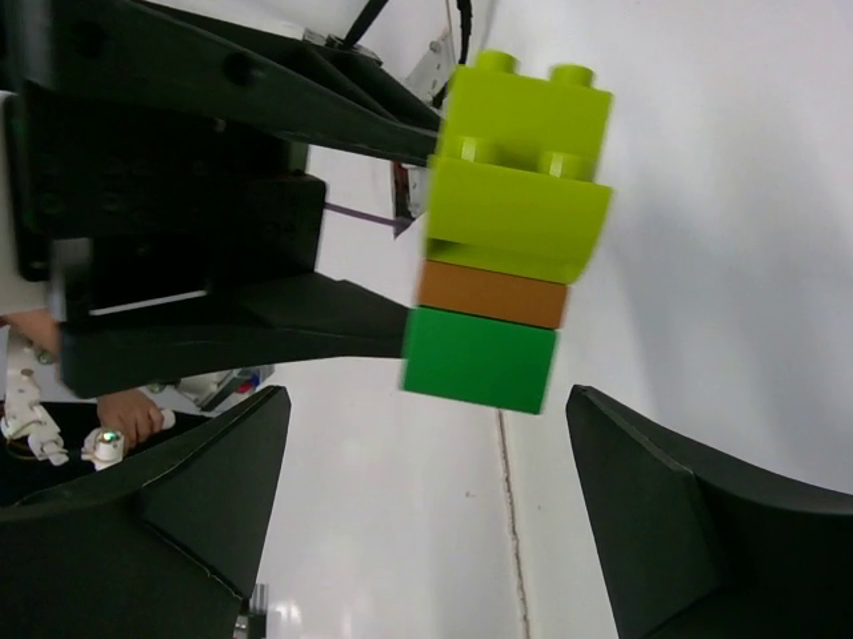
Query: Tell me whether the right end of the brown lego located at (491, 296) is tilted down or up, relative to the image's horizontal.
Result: Down
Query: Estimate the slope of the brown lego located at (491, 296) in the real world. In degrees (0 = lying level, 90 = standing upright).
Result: 56°
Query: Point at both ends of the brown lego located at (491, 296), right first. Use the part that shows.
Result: (564, 309) and (420, 283)
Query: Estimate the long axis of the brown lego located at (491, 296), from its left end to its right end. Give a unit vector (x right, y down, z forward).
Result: [0.98, 0.17, 0.00]
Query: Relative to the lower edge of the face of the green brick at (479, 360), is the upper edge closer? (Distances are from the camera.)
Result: Yes
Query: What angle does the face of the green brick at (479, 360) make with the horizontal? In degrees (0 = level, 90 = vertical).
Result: 58°
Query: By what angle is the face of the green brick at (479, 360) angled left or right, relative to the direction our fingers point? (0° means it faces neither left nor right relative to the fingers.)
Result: 3° left
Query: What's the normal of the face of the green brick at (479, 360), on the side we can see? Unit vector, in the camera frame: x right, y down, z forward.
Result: [-0.04, 0.22, -0.97]
